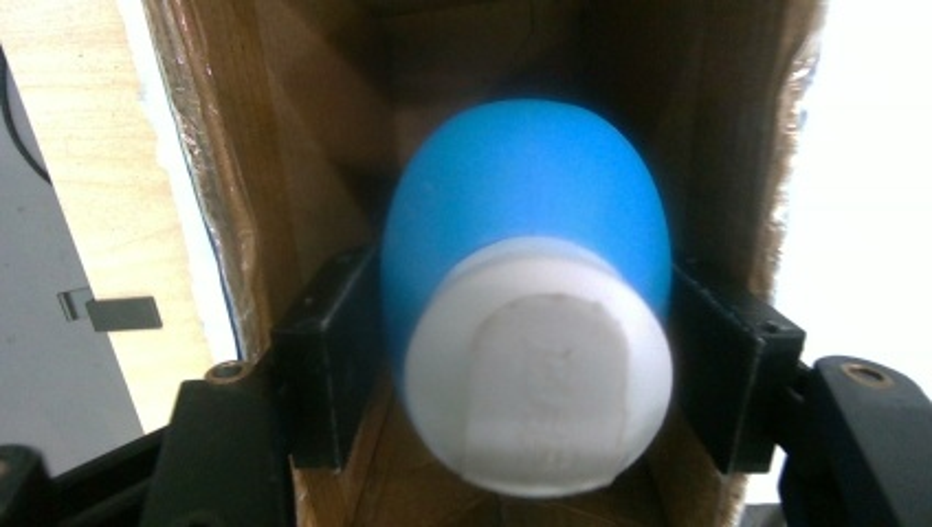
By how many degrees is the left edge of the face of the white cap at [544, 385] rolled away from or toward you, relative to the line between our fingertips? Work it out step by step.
Normal (right, down, forward): (-0.05, 0.18, -0.98)
Line between the fingertips: (1.00, 0.00, 0.00)
Result: 3 deg away from me.
